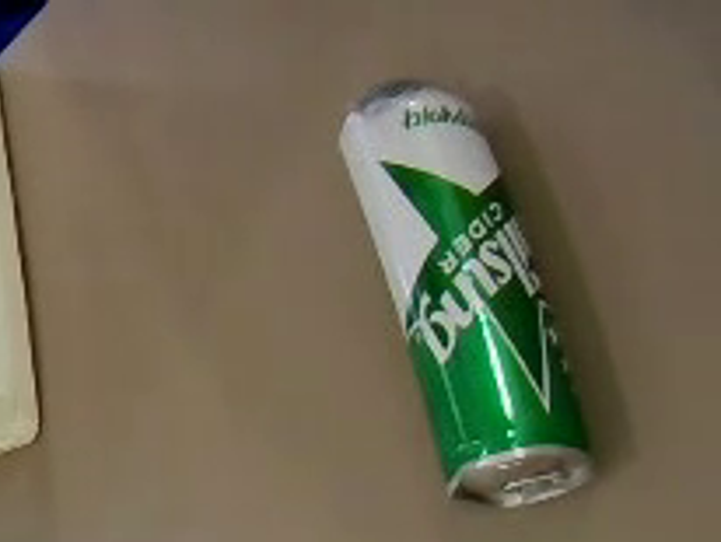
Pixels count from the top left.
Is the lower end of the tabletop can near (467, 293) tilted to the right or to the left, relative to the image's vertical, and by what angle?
right by 20 degrees
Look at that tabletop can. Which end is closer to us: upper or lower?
lower
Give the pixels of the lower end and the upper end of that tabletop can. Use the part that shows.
(535, 502) and (381, 90)
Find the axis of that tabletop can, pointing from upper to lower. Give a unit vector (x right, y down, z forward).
x=0.28, y=0.87, z=-0.41
